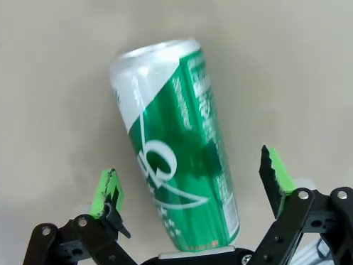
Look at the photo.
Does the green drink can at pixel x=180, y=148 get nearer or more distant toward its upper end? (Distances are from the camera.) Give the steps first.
Ends: upper x=153, y=45; lower x=209, y=250
Axis, lower to upper (right, down, forward): x=-0.24, y=-0.89, z=-0.38
Result: Nearer

